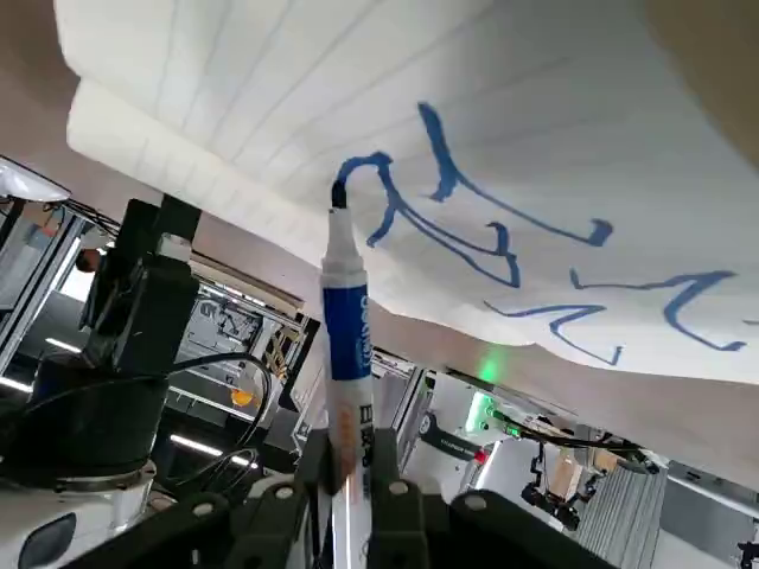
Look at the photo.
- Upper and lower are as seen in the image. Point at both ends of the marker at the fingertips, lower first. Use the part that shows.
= (358,566) and (339,180)
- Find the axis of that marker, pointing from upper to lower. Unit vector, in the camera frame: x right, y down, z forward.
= x=0.04, y=0.99, z=0.14
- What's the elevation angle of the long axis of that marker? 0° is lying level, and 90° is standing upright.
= 59 degrees.
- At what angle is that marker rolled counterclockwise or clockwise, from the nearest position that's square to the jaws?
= 2 degrees counterclockwise.
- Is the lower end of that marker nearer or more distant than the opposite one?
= More distant.
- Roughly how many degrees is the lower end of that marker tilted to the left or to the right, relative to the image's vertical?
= 3 degrees to the right.
